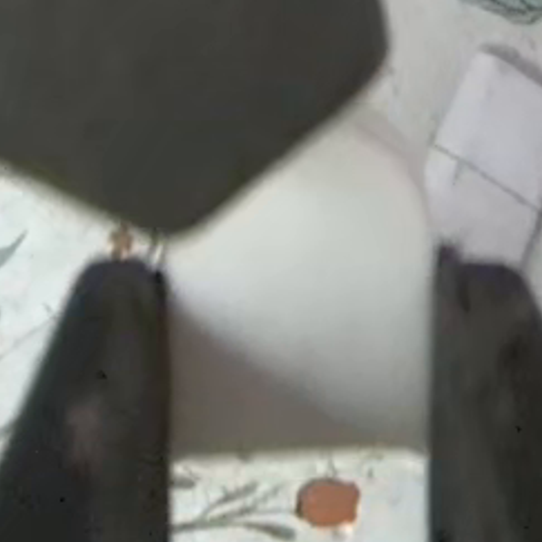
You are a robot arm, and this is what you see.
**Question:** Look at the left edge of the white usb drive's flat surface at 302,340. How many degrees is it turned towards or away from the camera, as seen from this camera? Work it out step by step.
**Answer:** Normal (right, down, forward): (0.15, 0.44, -0.88)
Result: 11° towards the camera

